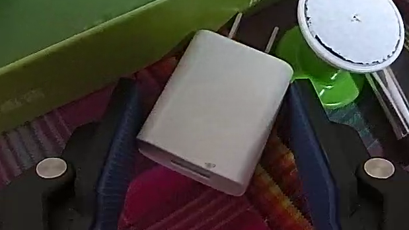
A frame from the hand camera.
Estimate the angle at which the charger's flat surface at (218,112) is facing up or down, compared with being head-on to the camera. Up by 19 degrees
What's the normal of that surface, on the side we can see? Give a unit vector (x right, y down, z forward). x=0.05, y=-0.32, z=-0.95
